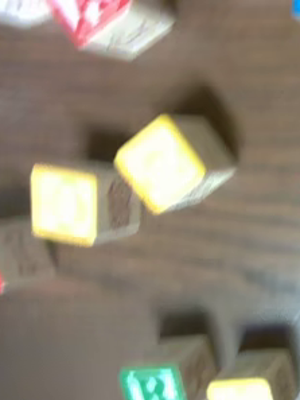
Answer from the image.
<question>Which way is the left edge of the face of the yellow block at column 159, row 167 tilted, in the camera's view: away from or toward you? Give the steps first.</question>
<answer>Normal (right, down, forward): [-0.57, 0.17, -0.80]
Result: away</answer>
